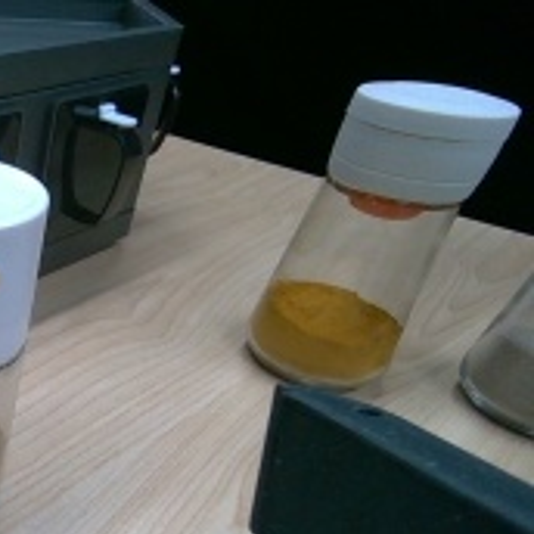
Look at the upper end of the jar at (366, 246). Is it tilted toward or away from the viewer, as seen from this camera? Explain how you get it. Ends: upper (449, 86); lower (296, 382)
Axis, lower to upper (right, down, forward): [0.31, -0.89, -0.34]
Result: Toward.
